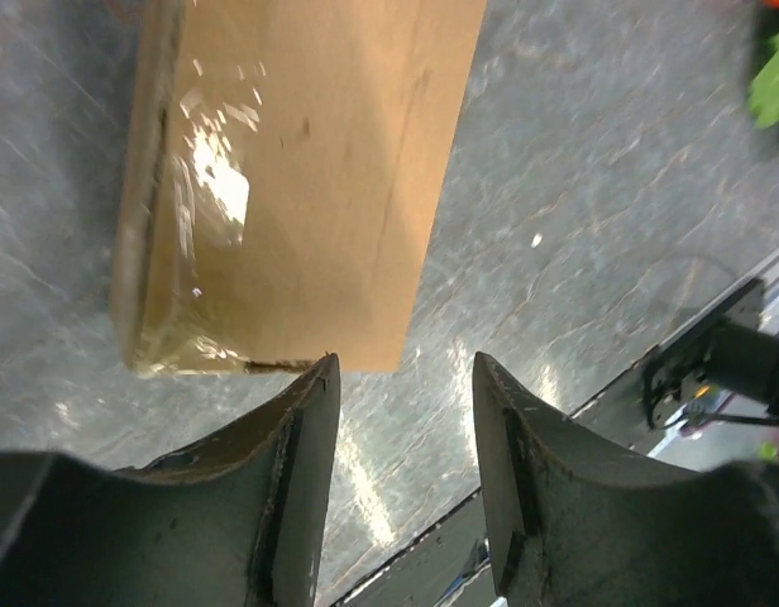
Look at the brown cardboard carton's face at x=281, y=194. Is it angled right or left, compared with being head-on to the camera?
right
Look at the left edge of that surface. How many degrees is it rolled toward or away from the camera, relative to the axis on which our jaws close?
35 degrees toward the camera
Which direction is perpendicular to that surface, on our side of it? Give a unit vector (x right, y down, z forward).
(0.54, 0.30, -0.79)
